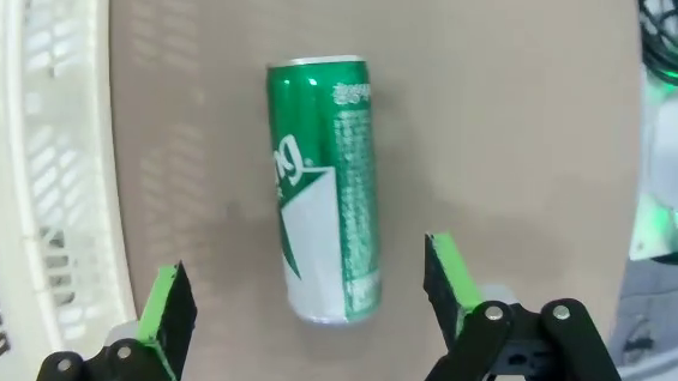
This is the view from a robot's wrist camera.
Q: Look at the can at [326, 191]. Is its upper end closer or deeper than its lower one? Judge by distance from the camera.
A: closer
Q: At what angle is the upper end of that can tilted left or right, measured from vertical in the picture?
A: 4 deg left
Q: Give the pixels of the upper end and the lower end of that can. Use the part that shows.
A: [316, 57] and [334, 324]
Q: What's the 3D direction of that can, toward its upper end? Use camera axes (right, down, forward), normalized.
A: x=-0.06, y=-0.97, z=-0.24
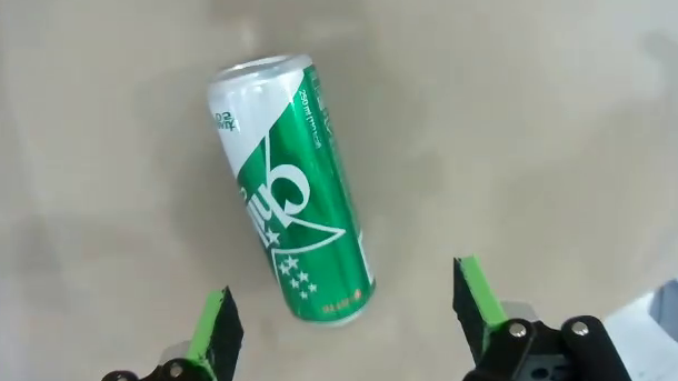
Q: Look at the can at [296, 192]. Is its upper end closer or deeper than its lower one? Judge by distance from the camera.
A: closer
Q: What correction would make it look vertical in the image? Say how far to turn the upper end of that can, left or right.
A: turn it 19 deg right
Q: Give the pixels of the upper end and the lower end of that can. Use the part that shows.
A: [253, 60] and [341, 322]
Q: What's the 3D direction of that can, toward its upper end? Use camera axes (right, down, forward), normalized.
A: x=-0.26, y=-0.88, z=-0.39
